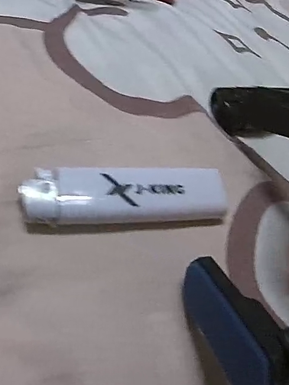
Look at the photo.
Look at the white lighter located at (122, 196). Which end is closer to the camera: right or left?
the left end
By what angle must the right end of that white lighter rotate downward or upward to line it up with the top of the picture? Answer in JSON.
{"turn": "none", "degrees": 0}
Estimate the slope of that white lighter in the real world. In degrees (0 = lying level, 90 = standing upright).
1°
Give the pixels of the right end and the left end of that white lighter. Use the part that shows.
(226, 195) and (18, 195)
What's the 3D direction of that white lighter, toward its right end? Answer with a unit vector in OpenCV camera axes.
[0.94, 0.01, 0.35]
